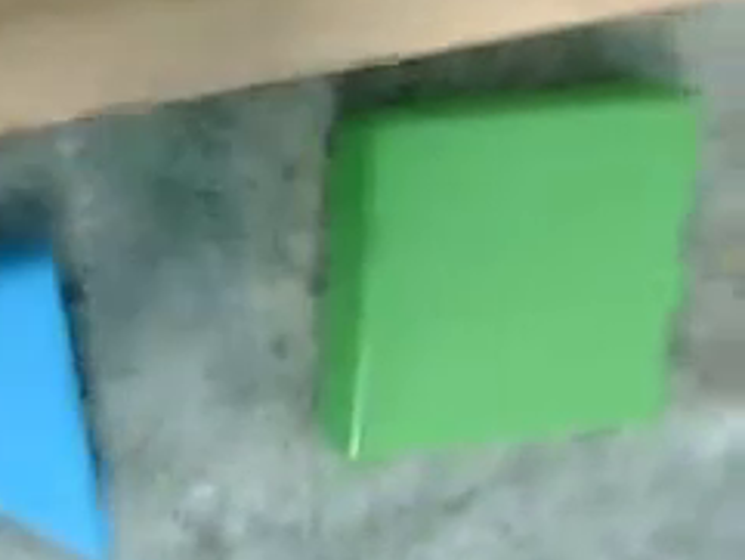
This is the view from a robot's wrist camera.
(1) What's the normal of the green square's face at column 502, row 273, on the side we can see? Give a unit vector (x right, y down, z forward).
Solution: (0.46, 0.27, -0.84)
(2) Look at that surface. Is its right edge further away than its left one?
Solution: yes
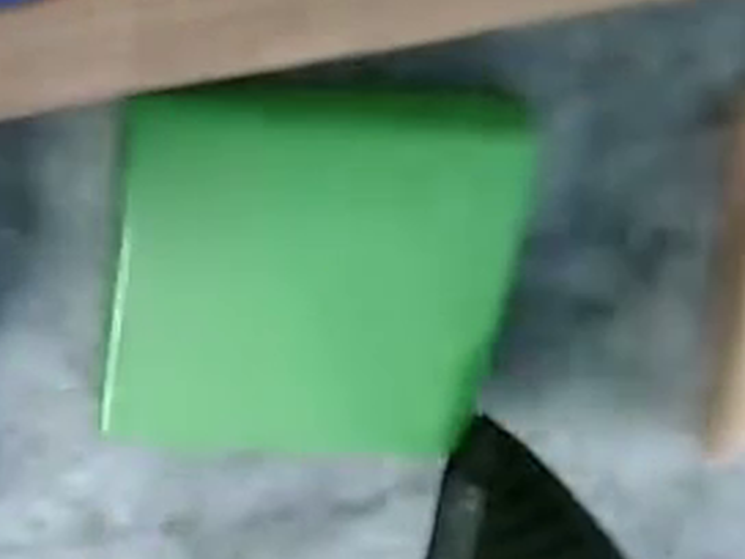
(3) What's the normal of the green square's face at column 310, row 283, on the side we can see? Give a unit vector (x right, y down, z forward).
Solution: (0.13, 0.49, -0.86)
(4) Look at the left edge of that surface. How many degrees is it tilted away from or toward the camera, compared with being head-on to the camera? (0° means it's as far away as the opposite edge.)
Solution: 6 degrees toward
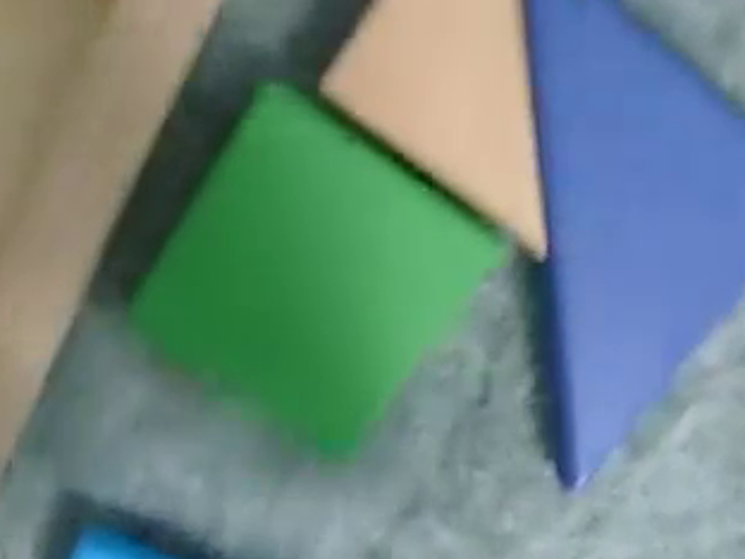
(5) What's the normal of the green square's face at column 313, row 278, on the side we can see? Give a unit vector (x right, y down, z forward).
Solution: (0.10, 0.06, -0.99)
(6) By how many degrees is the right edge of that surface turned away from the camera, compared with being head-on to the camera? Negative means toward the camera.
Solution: 3
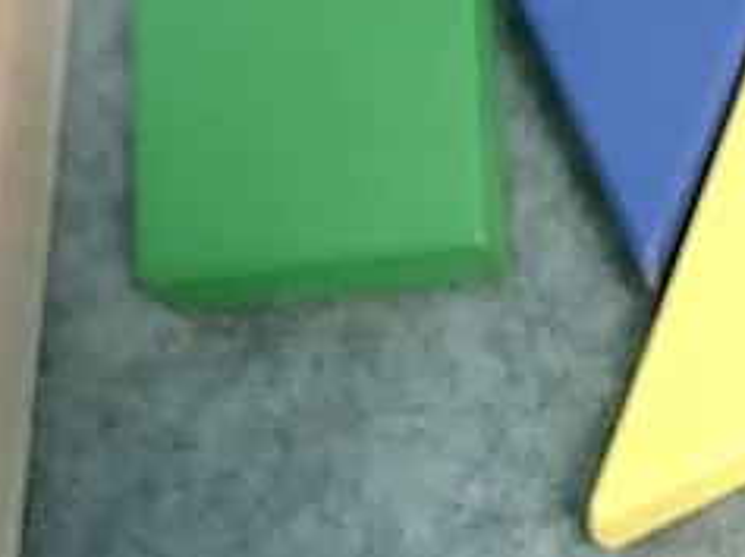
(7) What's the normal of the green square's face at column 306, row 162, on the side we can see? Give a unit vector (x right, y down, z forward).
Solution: (-0.30, -0.43, -0.85)
